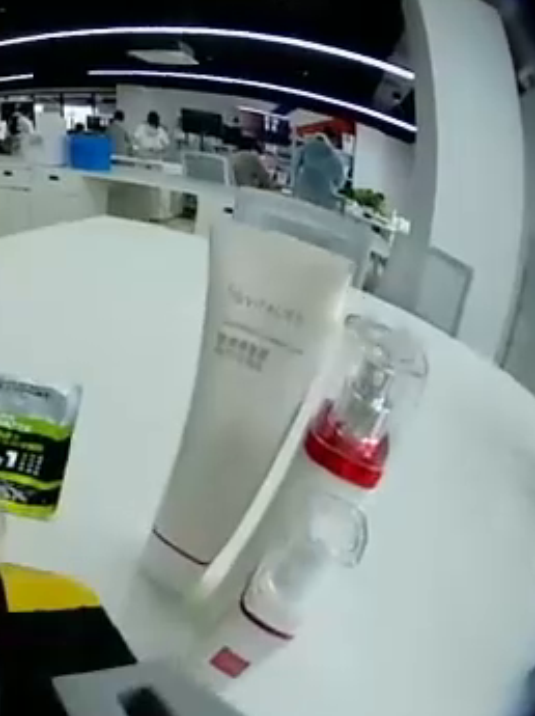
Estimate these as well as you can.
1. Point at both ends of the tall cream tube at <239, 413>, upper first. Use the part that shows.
<277, 231> and <167, 584>
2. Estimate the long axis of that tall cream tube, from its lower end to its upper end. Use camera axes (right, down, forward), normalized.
x=0.27, y=-0.91, z=-0.31
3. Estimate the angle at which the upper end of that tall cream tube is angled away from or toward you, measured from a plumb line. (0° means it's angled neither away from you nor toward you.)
away from me by 4°
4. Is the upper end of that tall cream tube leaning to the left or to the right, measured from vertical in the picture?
to the right
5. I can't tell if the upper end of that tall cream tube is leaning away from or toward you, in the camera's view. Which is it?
toward me
